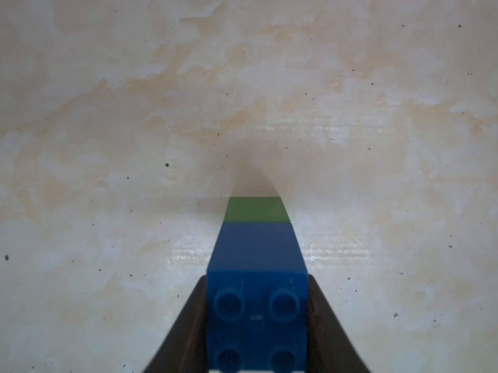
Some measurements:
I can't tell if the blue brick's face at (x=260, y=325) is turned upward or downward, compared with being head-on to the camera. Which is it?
Down.
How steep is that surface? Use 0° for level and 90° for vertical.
8°.
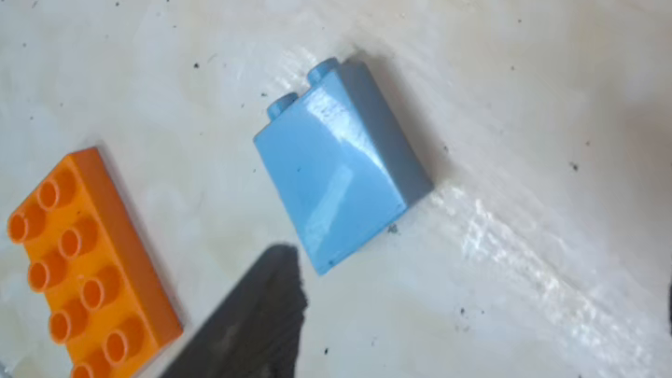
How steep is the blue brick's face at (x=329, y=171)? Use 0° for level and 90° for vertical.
1°.
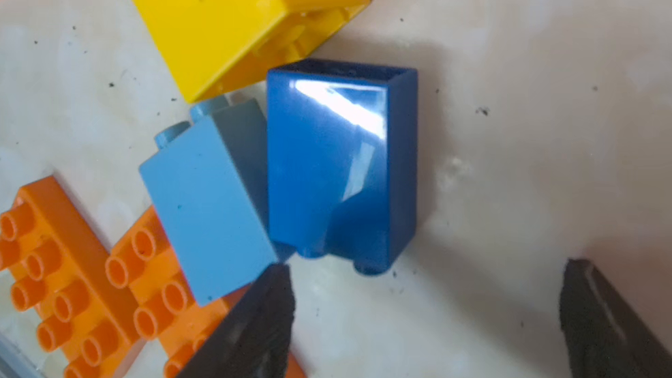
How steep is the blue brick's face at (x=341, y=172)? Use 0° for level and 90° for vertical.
1°.
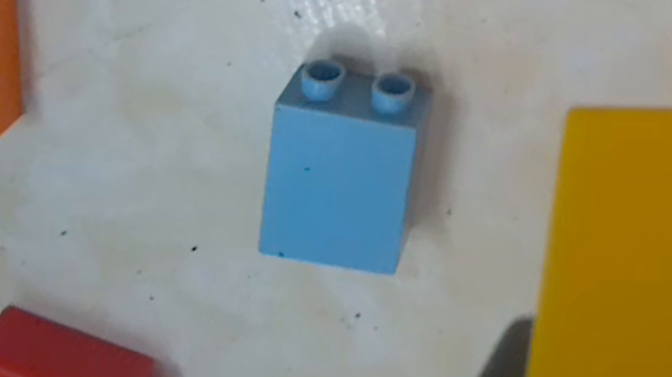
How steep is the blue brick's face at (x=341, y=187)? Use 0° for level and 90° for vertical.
2°.
